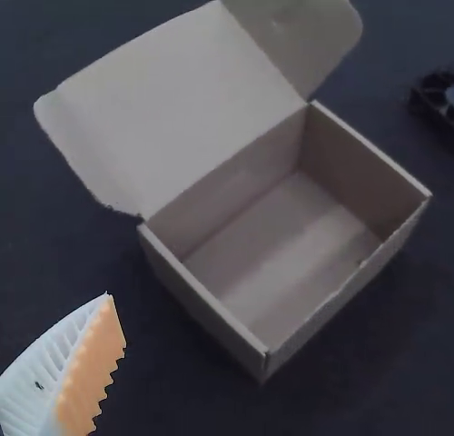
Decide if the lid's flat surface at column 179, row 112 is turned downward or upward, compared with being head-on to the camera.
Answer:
Upward
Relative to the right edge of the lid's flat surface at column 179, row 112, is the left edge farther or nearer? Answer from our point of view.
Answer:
Nearer
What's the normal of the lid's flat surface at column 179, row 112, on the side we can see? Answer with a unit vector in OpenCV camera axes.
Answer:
(0.27, -0.24, -0.93)
